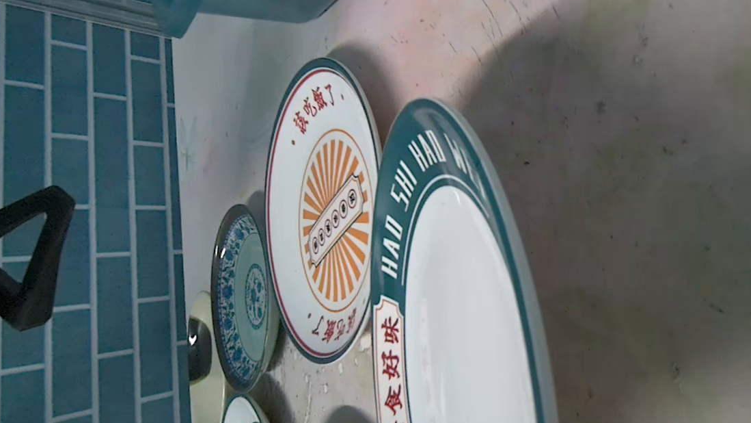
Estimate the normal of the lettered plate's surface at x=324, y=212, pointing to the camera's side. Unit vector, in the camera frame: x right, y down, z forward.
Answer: x=-0.87, y=0.01, z=-0.49
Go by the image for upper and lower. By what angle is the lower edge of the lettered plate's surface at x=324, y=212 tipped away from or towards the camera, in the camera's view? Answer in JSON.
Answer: {"direction": "away", "degrees": 2}
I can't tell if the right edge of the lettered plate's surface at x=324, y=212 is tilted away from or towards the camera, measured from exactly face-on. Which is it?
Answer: towards
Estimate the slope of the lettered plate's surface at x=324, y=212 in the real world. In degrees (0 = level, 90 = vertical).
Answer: 1 degree
